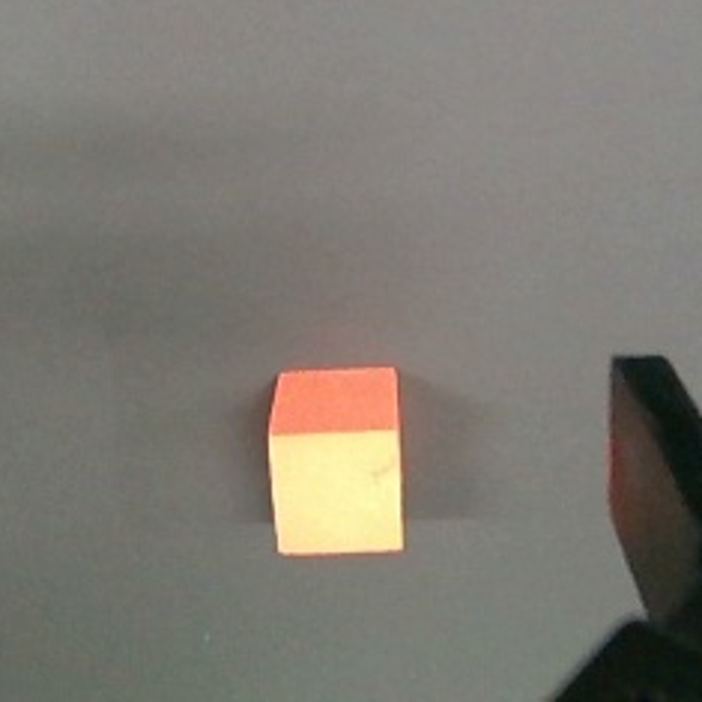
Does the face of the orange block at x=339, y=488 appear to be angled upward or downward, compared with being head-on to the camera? downward
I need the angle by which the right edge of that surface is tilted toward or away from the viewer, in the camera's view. toward the viewer by 2°
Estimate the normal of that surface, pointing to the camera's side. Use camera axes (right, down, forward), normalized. x=-0.02, y=0.48, z=-0.88
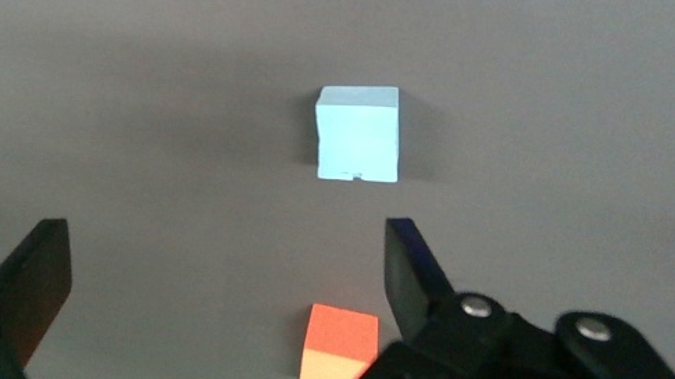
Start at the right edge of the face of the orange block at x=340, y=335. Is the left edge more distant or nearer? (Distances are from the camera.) nearer
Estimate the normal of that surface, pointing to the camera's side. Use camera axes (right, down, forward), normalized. x=0.11, y=-0.87, z=-0.47
